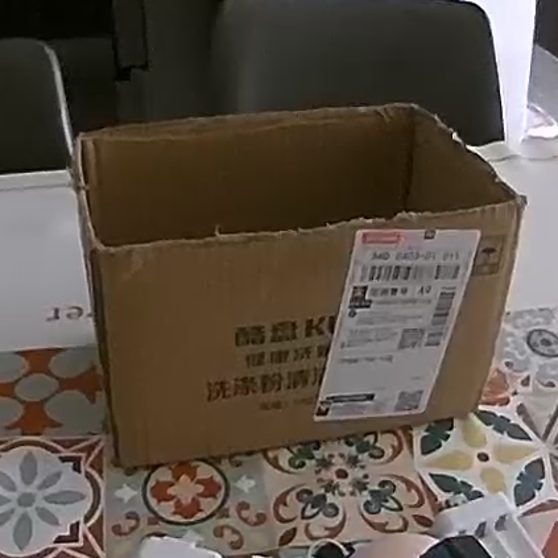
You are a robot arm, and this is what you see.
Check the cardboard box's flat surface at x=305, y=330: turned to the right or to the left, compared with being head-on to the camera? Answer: To the right
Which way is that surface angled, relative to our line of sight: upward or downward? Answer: Downward
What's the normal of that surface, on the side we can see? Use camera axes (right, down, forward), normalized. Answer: x=0.27, y=0.55, z=-0.79
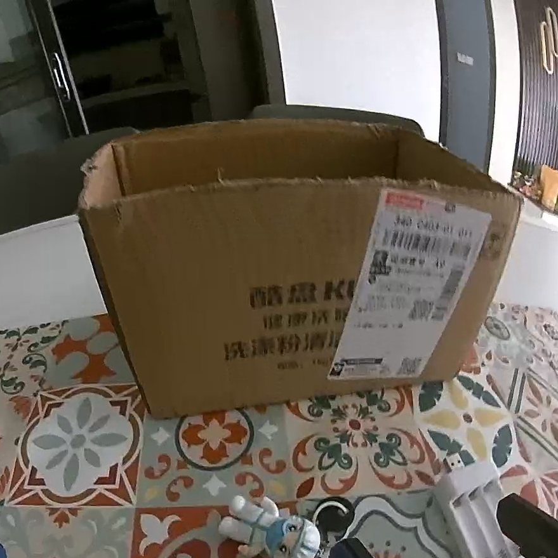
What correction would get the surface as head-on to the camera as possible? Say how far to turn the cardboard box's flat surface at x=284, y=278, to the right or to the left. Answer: Turn it 17° to the left
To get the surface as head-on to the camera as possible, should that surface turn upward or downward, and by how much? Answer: Turn it 34° upward
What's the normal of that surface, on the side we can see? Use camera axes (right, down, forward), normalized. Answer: x=0.24, y=0.54, z=-0.80
